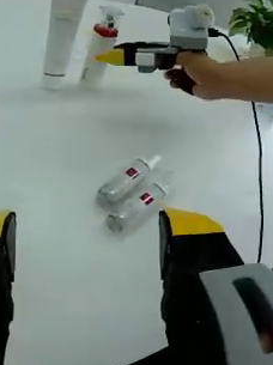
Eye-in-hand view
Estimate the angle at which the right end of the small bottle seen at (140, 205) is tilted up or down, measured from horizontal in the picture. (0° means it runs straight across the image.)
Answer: 39 degrees up.
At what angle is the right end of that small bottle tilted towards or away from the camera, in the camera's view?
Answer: 34 degrees away.
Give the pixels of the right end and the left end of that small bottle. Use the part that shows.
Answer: (170, 180) and (109, 228)
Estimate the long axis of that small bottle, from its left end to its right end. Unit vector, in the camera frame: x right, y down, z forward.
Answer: (0.65, -0.48, 0.59)
